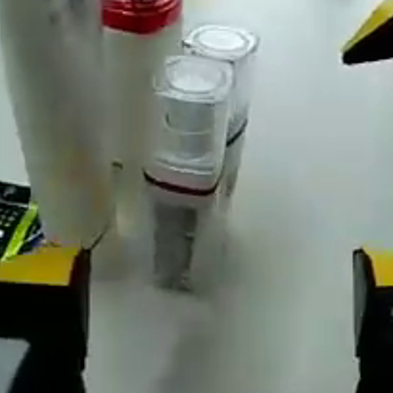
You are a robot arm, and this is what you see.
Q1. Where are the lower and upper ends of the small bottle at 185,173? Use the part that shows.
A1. 170,288 and 202,57

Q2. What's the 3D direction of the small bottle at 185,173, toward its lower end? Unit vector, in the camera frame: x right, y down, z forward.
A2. x=-0.12, y=0.73, z=0.67

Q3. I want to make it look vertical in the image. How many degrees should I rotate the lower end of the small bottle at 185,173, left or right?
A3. turn it right by 8°

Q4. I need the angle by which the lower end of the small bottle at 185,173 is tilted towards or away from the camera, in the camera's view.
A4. away by 43°

